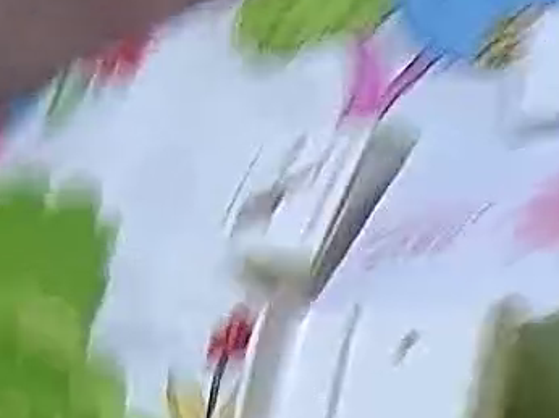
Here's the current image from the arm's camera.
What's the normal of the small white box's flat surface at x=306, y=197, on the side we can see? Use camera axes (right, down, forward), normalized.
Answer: [-0.58, -0.55, -0.60]
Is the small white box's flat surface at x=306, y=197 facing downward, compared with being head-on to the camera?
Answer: No
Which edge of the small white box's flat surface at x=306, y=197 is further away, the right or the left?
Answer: The left edge
